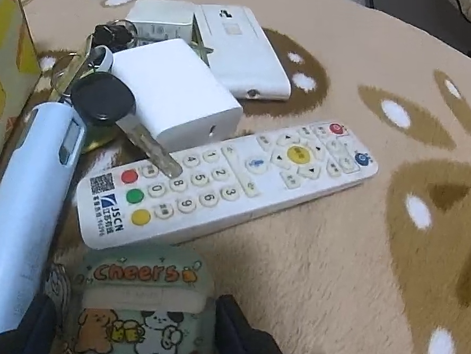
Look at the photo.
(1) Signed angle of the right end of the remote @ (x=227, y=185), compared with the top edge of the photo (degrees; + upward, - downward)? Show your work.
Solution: Ends: right (x=371, y=143); left (x=80, y=228)
Result: 16
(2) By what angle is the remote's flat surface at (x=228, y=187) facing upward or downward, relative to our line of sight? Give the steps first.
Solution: Normal (right, down, forward): x=0.14, y=-0.60, z=-0.79
Result: Up by 35 degrees.
